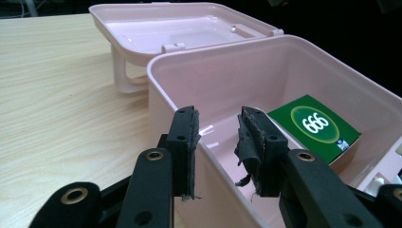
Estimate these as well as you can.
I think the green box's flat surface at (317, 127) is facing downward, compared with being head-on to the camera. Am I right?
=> no
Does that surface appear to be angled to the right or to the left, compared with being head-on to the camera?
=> right
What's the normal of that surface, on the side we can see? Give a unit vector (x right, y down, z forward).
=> (0.17, -0.69, -0.71)
